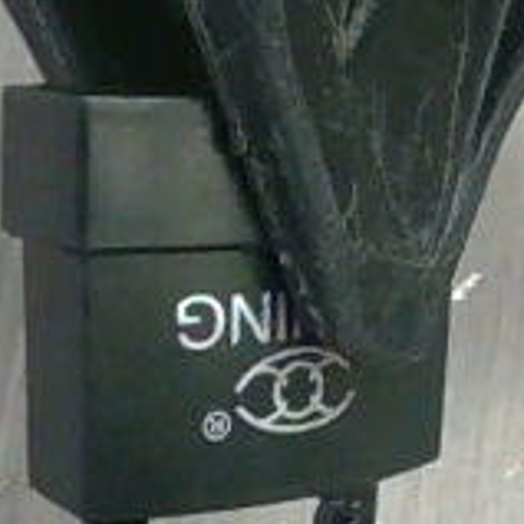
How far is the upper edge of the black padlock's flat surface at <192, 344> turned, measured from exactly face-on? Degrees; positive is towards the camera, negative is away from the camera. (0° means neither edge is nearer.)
15
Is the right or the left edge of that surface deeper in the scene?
The right edge
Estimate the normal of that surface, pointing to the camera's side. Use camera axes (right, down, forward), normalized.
x=0.40, y=0.19, z=-0.90
